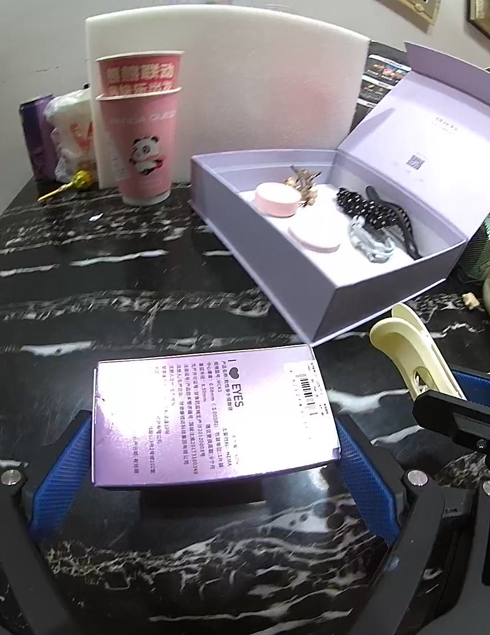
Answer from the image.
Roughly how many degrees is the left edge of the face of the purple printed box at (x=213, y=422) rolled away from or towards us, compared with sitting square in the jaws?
1° towards
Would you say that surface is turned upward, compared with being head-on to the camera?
yes
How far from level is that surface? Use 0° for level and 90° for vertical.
6°
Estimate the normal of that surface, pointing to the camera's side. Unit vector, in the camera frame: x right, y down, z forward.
(0.13, -0.56, -0.82)
